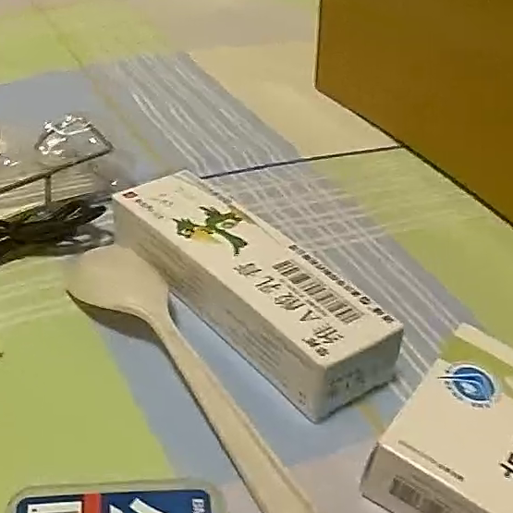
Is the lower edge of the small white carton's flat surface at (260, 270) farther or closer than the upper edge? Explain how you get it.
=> Normal (right, down, forward): x=0.07, y=-0.82, z=-0.57
Result: closer
